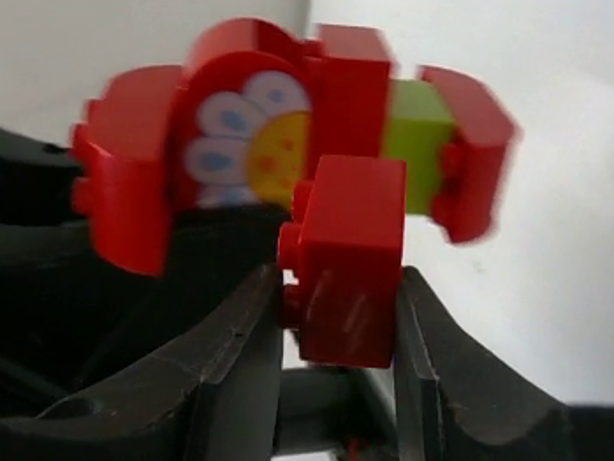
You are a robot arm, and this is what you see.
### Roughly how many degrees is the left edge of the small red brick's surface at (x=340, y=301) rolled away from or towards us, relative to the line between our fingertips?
4 degrees away

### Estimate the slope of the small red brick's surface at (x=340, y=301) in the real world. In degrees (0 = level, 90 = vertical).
69 degrees

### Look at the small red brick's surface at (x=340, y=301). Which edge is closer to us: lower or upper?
upper

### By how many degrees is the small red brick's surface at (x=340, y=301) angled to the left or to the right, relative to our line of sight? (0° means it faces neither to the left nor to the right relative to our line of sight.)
8 degrees left

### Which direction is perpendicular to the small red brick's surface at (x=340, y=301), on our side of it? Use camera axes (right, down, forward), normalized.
(-0.15, 0.53, -0.84)

